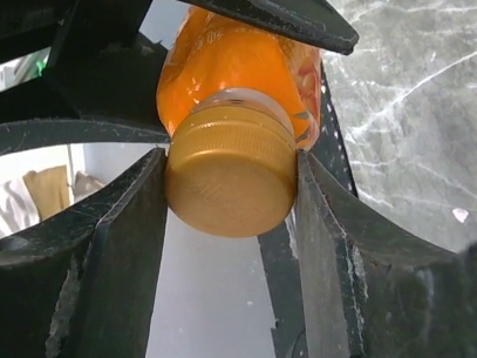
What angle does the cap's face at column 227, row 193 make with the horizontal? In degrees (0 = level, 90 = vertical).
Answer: 53 degrees
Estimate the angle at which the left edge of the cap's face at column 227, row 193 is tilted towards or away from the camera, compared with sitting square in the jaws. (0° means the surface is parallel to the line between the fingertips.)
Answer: away from the camera by 3 degrees
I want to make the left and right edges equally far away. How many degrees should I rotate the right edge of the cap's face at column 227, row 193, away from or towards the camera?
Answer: turn it away from the camera by 8 degrees
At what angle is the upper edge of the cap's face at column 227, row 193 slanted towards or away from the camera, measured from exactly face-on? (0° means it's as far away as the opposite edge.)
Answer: towards the camera by 40 degrees
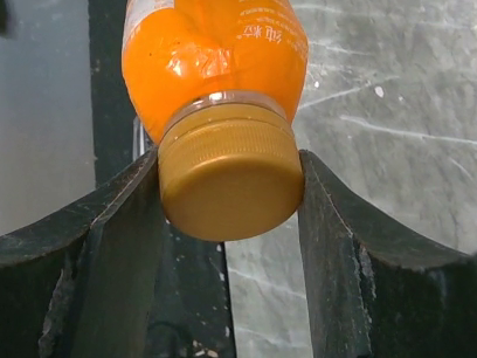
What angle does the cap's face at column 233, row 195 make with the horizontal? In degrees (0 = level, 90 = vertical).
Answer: 59 degrees
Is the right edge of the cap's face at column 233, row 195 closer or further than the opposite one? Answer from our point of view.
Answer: further
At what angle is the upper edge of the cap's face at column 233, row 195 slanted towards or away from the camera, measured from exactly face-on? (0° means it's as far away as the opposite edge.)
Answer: towards the camera by 50 degrees
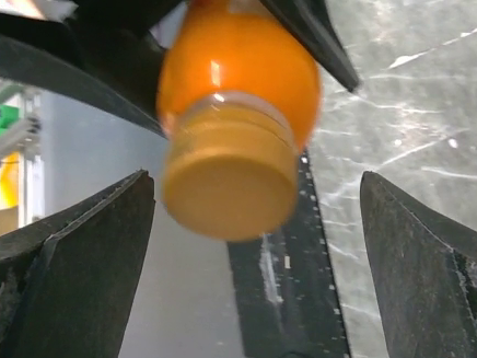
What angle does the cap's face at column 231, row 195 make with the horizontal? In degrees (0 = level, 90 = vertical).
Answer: 58 degrees
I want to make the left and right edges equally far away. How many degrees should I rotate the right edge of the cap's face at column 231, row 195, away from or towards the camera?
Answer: 0 degrees
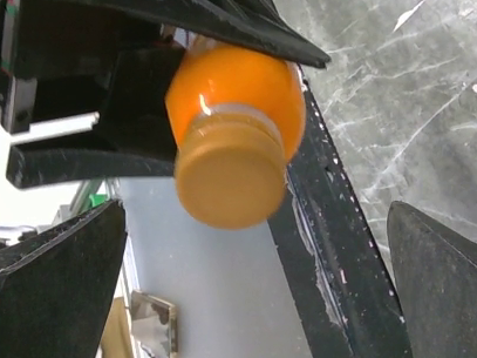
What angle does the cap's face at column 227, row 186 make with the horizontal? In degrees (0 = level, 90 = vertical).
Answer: 61 degrees
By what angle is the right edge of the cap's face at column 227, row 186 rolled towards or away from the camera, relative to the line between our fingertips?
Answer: away from the camera by 3 degrees
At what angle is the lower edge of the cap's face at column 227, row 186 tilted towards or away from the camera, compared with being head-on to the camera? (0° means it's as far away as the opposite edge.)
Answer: away from the camera by 30 degrees
